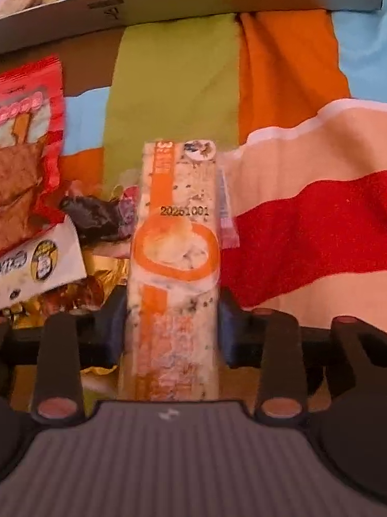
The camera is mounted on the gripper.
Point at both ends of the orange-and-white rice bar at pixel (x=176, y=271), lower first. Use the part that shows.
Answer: (x=166, y=402) and (x=186, y=139)
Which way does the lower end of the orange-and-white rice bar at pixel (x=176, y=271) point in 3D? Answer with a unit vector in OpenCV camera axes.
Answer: [-0.05, 0.94, -0.33]
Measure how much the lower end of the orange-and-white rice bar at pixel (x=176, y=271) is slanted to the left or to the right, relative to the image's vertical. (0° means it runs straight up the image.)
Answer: 4 degrees left
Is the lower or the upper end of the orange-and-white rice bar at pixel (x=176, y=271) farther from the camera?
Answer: upper
